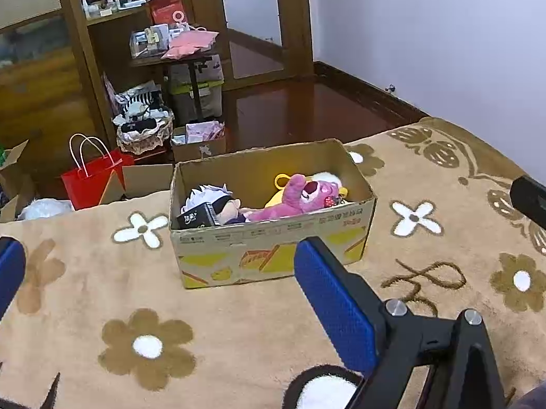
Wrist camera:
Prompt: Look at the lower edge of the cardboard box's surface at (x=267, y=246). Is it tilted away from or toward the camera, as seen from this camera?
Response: Away

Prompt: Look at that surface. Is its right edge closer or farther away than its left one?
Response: Farther away

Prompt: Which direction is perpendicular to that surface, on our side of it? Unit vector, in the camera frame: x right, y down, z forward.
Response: x=0.21, y=0.66, z=-0.72

